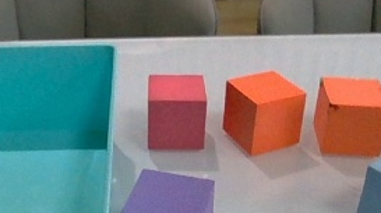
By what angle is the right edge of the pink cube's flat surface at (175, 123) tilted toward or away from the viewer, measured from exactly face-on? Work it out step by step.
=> Normal (right, down, forward): (0.06, 0.49, -0.87)
Result: Away from the viewer by 2°
